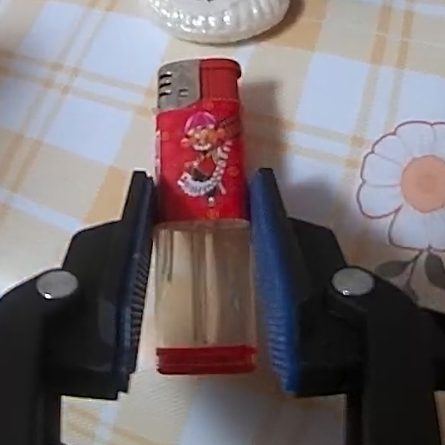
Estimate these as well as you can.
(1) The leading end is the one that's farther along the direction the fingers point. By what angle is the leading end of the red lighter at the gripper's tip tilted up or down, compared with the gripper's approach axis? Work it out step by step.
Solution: Ends: upper (201,58); lower (205,373)
Axis, lower to upper (right, down, forward): [-0.02, -0.99, 0.13]
Fingers: [-0.04, -0.54, 0.84]
Result: 50 degrees up.
